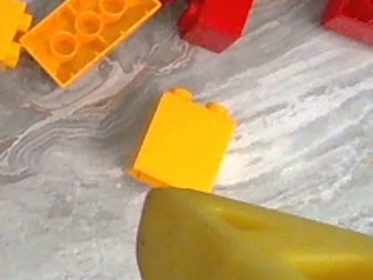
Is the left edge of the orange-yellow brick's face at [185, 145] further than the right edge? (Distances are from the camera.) No
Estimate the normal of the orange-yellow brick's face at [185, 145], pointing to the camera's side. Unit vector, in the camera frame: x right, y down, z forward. x=0.21, y=-0.11, z=-0.97
